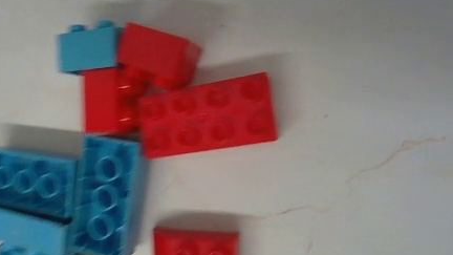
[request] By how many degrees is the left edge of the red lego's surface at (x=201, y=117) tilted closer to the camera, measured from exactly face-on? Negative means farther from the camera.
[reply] -12
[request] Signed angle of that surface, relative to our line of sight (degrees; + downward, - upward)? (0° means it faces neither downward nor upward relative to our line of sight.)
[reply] 1
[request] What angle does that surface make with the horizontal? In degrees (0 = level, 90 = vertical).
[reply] 2 deg.
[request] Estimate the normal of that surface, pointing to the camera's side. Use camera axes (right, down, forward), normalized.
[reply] x=-0.14, y=0.04, z=-0.99
